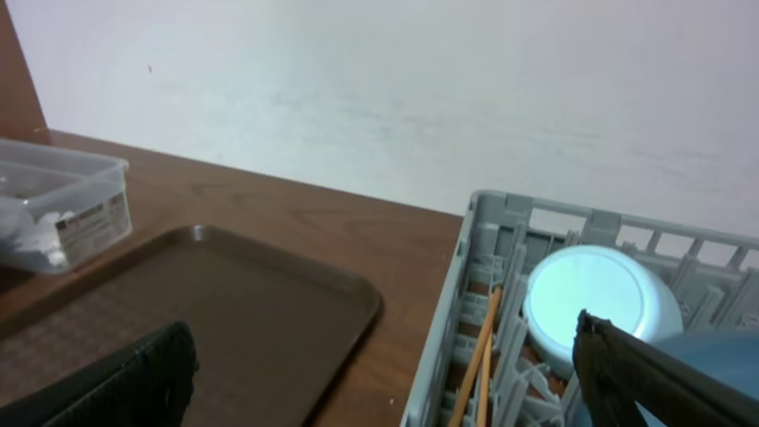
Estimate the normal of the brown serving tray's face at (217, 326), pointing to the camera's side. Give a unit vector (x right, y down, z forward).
x=0.07, y=-0.88, z=-0.47
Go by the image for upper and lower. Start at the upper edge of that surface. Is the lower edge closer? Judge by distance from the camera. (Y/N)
Y
